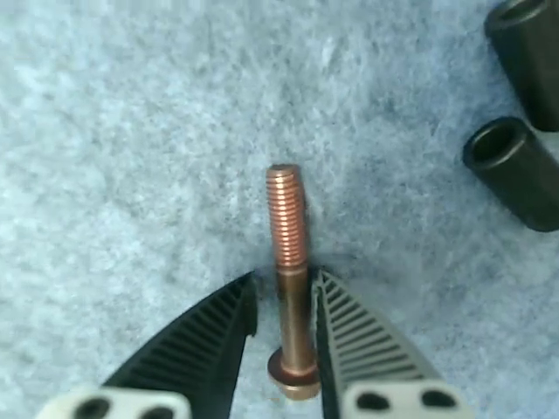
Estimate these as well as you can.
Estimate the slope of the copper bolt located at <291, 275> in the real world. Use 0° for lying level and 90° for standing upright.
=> 6°
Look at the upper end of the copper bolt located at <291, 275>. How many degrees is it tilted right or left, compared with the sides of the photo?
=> 3° left
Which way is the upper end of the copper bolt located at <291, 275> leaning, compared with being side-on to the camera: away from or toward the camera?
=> toward
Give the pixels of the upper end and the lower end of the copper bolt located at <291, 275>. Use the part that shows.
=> <285, 164> and <298, 399>
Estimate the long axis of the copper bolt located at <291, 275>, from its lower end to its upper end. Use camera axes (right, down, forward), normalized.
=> x=-0.06, y=-0.94, z=-0.34
